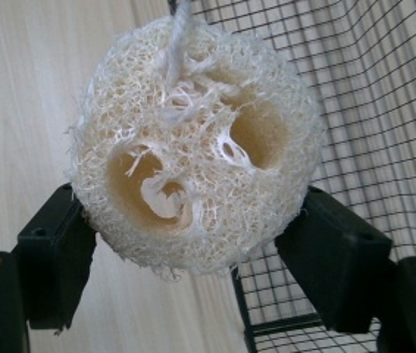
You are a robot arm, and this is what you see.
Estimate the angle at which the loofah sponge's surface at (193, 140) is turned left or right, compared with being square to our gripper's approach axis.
left by 2 deg
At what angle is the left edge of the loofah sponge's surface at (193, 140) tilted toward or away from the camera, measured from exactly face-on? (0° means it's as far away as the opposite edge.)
toward by 5 deg
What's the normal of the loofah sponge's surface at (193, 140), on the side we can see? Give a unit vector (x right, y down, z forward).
x=0.13, y=0.04, z=-0.99
